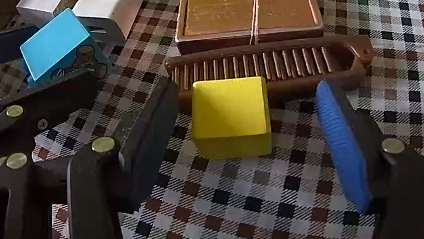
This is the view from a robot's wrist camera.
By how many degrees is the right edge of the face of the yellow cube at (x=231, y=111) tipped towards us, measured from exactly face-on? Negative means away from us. 7
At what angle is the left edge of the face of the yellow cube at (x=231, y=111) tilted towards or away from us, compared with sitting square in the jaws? away from us by 5°
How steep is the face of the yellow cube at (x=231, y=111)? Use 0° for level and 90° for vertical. 2°
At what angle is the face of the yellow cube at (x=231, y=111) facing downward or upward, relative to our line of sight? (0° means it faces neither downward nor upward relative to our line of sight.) upward by 22°
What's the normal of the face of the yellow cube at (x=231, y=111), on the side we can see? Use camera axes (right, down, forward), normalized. x=-0.17, y=-0.35, z=-0.92
